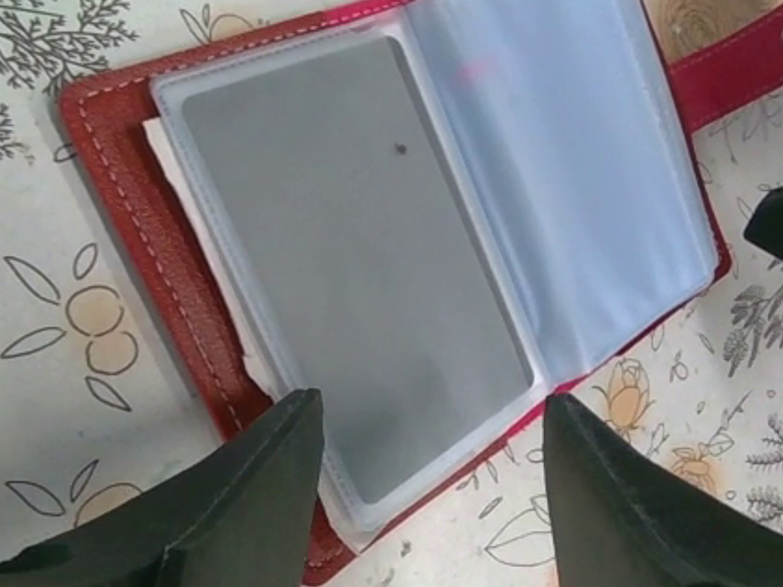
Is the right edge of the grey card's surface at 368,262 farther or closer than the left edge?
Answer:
Farther
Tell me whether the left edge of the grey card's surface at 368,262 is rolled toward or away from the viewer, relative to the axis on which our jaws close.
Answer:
Toward
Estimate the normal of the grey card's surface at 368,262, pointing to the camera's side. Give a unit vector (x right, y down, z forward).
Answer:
x=0.52, y=-0.09, z=-0.85
